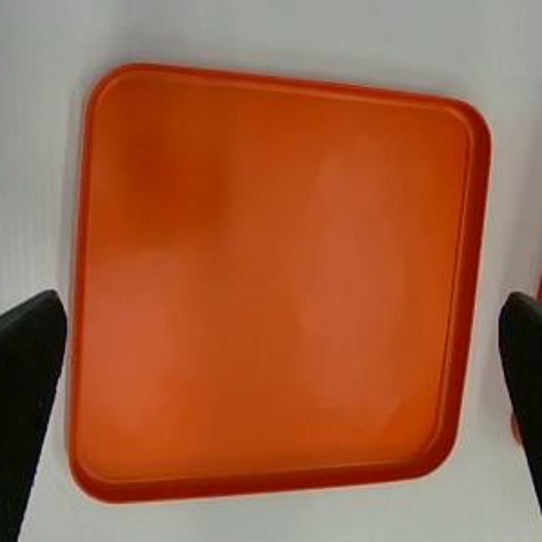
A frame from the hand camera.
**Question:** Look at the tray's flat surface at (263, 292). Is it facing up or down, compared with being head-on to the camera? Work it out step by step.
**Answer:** Normal (right, down, forward): [0.30, 0.20, -0.93]
Result: Down.

